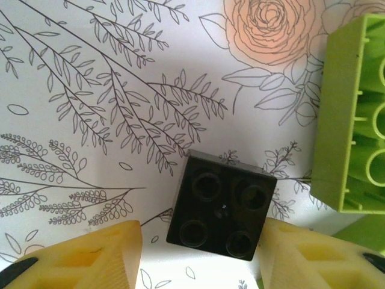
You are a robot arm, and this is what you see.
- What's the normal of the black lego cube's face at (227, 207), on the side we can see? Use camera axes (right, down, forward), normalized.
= (0.05, 0.09, -0.99)
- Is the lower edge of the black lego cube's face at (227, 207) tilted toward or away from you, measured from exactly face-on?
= away
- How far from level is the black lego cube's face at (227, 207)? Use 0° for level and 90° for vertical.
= 1 degree
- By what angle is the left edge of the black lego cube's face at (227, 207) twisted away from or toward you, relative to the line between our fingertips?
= toward by 4 degrees
